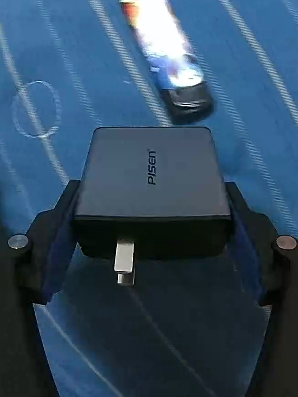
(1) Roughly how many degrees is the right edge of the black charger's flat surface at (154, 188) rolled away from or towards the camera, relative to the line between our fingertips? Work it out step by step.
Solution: Normal (right, down, forward): x=-0.03, y=-0.58, z=-0.81
Line between the fingertips: x=1.00, y=0.00, z=0.00
Result: 2 degrees towards.
